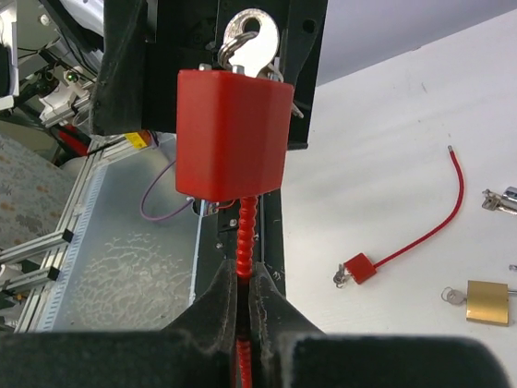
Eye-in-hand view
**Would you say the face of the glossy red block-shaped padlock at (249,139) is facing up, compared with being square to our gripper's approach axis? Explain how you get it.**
Normal (right, down, forward): x=0.65, y=0.28, z=-0.70
Fingers: x=-0.02, y=-0.71, z=0.71
Result: Yes.

